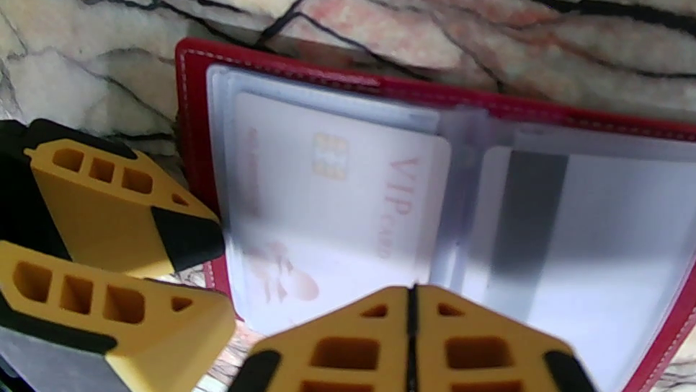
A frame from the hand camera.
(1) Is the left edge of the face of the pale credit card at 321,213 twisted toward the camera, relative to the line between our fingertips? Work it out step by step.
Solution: Normal (right, down, forward): [-0.37, 0.48, -0.80]
Line between the fingertips: [0.99, 0.02, -0.14]
Result: No
